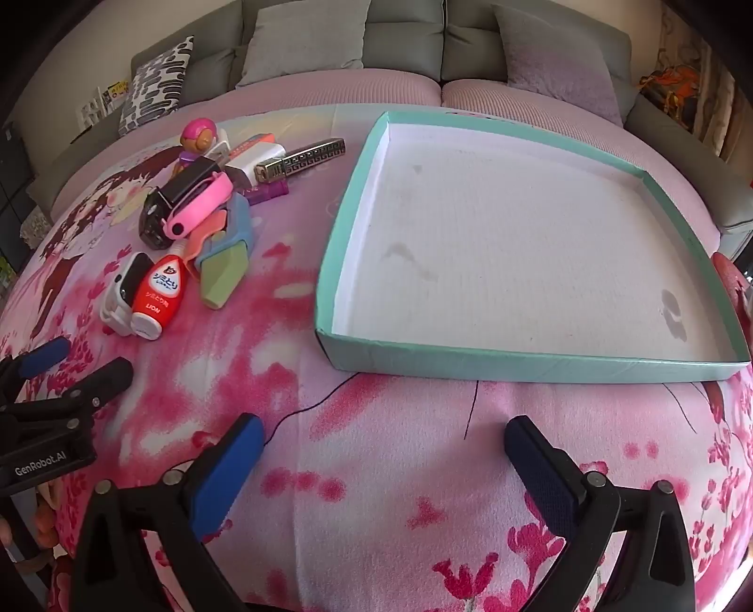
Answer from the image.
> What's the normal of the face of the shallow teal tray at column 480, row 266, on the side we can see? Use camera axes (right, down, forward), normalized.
(-0.06, -0.56, -0.82)
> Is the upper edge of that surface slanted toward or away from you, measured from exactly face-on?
Away.
